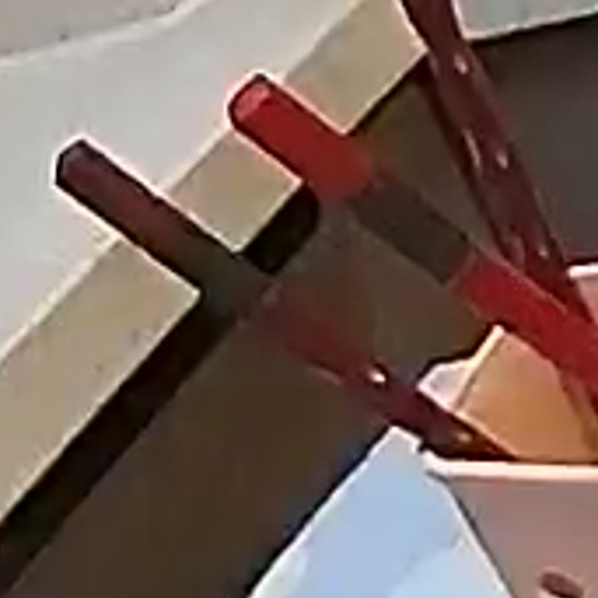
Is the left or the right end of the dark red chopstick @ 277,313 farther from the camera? right
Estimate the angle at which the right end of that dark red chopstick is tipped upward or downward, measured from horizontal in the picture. 35° down
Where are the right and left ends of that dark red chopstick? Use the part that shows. 502,468 and 58,152
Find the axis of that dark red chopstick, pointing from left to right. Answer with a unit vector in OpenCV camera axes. x=0.78, y=0.55, z=0.29
